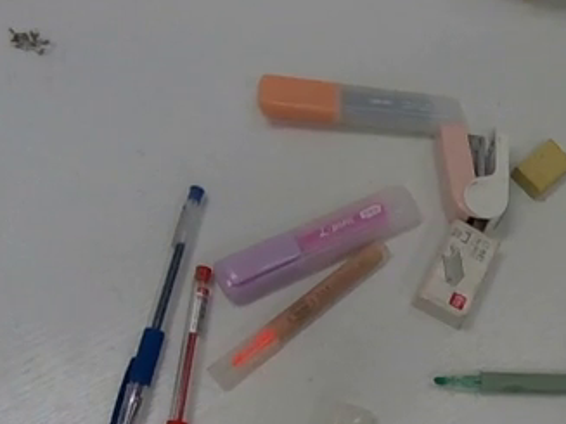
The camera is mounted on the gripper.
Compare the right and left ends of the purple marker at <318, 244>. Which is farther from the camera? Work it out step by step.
Ends: right <414, 200>; left <221, 289>
Axis, left to right (right, down, forward): [0.88, -0.40, 0.24]
Result: The right end.
